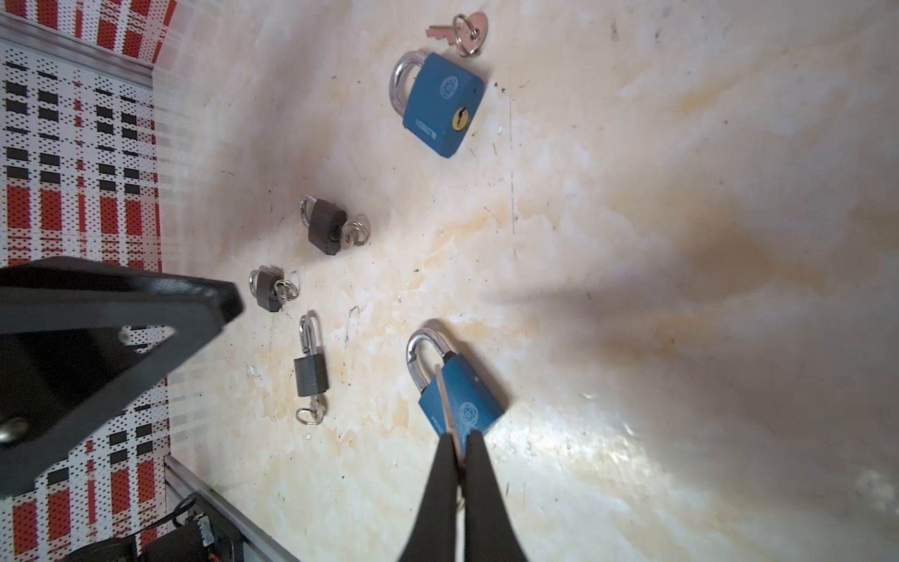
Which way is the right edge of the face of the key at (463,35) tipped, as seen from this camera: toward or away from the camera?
Toward
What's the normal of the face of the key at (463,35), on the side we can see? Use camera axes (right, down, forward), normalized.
x=-0.61, y=-0.06, z=-0.79
